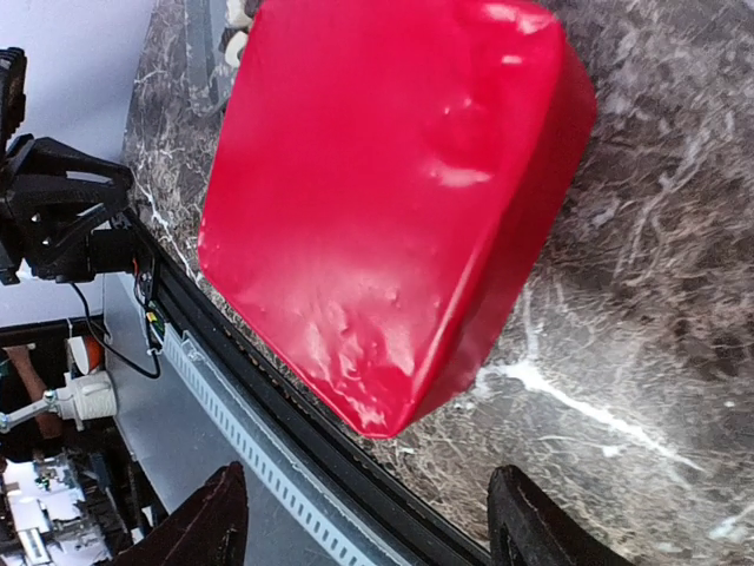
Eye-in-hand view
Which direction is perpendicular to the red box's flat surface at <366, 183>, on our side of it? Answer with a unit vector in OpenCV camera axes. x=-0.63, y=0.09, z=-0.77
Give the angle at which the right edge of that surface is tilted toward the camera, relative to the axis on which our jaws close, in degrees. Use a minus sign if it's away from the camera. 40
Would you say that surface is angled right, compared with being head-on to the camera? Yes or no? No
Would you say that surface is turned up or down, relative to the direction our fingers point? Up
